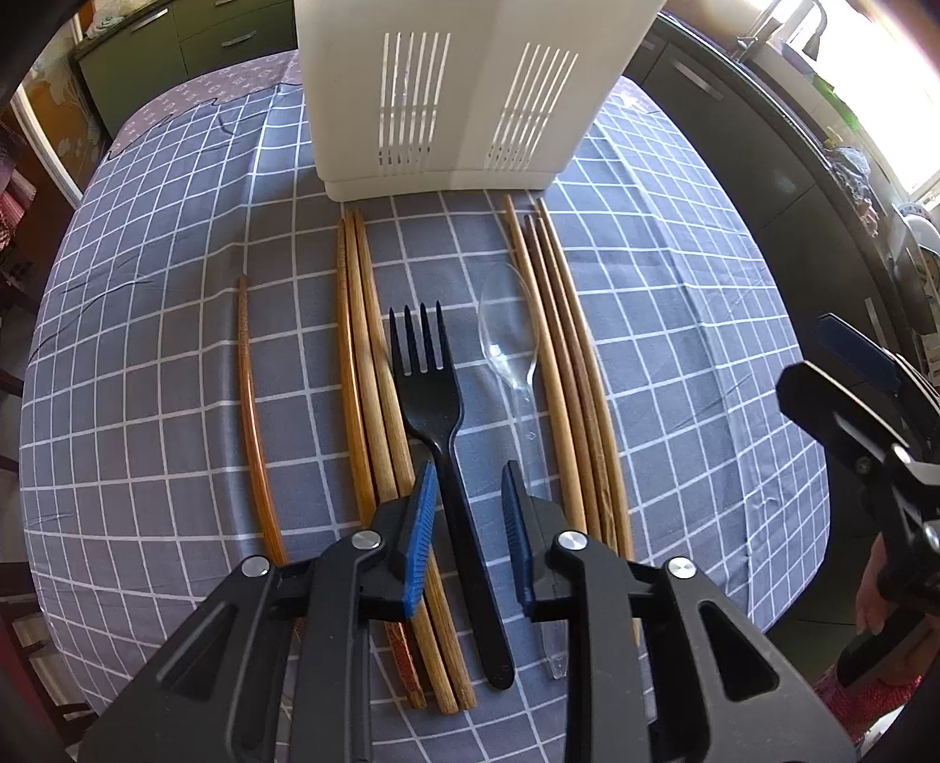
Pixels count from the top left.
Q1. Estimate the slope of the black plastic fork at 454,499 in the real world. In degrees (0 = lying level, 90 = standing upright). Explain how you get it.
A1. Ends: lower 506,689; upper 409,304
Axis, upper to lower (right, down, forward): [0.24, 0.94, -0.23]
Up: [0.19, -0.28, -0.94]
Result: 0°

